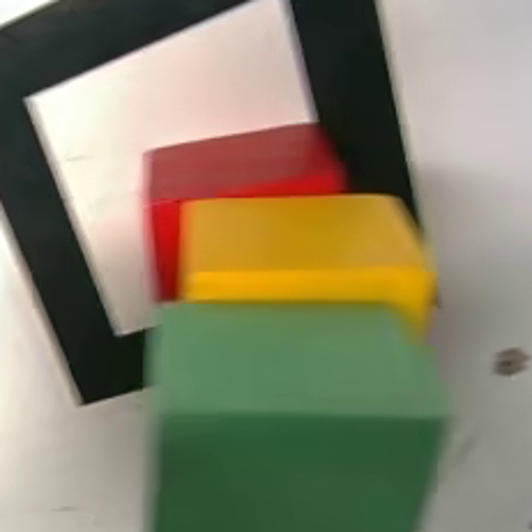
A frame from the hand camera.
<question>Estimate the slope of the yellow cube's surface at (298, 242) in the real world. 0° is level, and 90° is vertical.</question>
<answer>88 deg</answer>
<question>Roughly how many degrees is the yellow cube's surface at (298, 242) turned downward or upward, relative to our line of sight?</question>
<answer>67 deg up</answer>
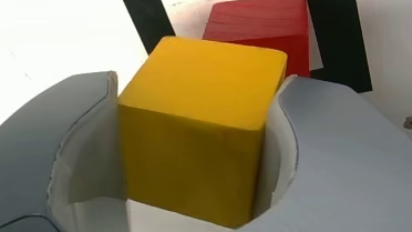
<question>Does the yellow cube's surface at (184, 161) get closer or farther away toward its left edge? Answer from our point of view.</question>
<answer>farther away</answer>
